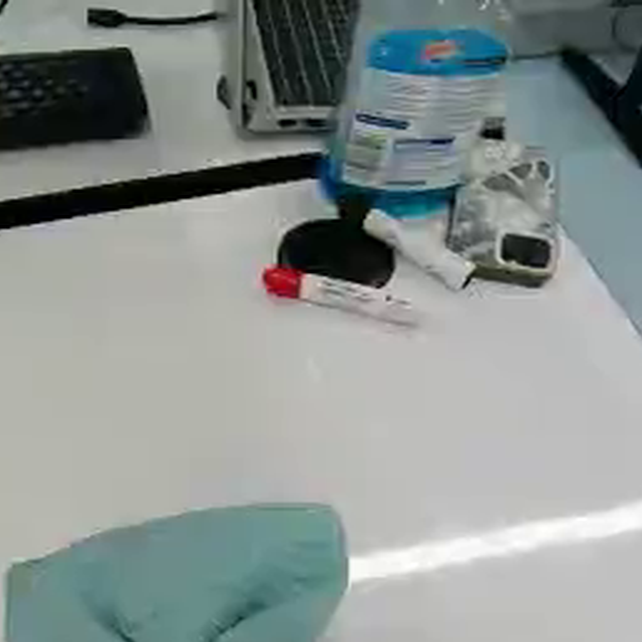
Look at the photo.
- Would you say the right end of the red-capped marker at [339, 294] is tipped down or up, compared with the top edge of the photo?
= Down.
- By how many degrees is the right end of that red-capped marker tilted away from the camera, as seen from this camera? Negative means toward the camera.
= -3
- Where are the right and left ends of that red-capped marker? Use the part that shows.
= [418, 314] and [262, 276]
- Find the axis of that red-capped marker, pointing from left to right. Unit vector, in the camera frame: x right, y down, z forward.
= (0.96, 0.26, -0.07)
